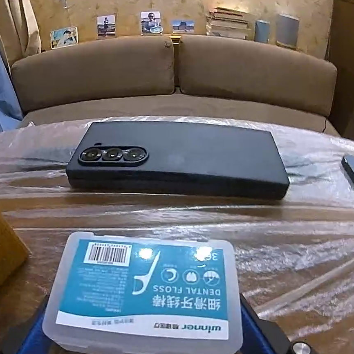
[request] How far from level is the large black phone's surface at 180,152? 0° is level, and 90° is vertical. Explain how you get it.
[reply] Normal (right, down, forward): (0.03, -0.73, -0.68)
Up: (0.02, -0.74, -0.67)
Result: 1 degree
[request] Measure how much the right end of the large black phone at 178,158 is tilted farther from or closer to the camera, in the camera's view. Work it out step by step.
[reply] Ends: right 290,170; left 66,156
Axis, left to right (right, down, forward): (1.00, 0.06, -0.02)
Result: 1 degree closer
